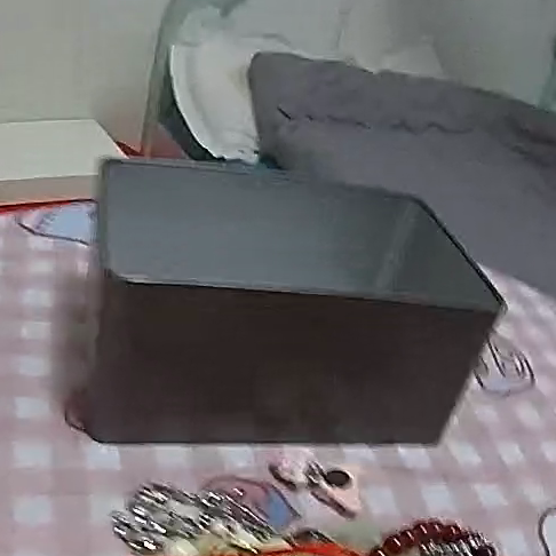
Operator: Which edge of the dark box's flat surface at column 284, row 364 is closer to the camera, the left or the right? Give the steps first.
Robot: Normal (right, down, forward): x=0.22, y=0.53, z=-0.82
Result: left
